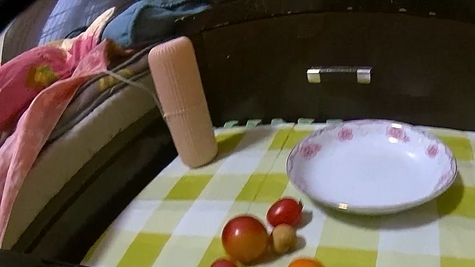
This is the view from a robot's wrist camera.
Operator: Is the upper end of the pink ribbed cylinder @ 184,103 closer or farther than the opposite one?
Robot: closer
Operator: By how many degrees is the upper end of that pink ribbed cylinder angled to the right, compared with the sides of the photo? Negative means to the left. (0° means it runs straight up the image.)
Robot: -18
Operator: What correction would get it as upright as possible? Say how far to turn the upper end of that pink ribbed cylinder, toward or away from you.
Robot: turn it 2° away from me
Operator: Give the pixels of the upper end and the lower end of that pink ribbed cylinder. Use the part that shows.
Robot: 166,41 and 205,165
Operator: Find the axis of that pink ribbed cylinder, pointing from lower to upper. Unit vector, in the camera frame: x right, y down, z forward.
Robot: (-0.25, -0.87, -0.42)
